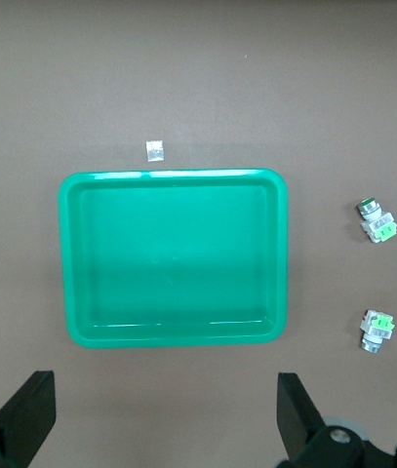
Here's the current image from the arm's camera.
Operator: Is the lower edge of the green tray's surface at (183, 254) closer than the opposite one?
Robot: no
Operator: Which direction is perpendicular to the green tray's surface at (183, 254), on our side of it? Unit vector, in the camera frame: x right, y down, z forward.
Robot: [0.04, 0.14, -0.99]
